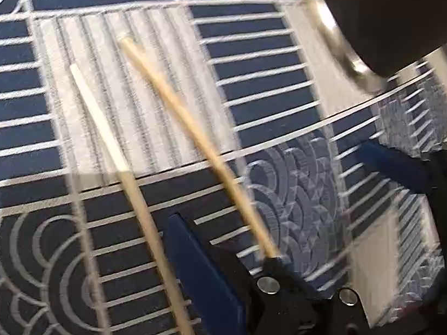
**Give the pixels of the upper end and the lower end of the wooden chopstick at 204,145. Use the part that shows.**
121,38 and 275,259

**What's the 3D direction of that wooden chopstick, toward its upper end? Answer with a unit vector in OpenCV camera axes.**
x=-0.56, y=-0.78, z=-0.27

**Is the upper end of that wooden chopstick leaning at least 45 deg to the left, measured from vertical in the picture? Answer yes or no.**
no

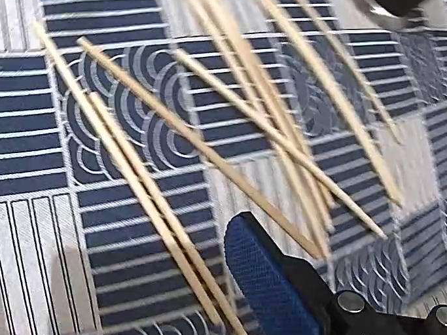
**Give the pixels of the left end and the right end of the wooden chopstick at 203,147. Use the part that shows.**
78,39 and 320,259

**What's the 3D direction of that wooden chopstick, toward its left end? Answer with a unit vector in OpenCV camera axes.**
x=-0.71, y=-0.64, z=-0.28

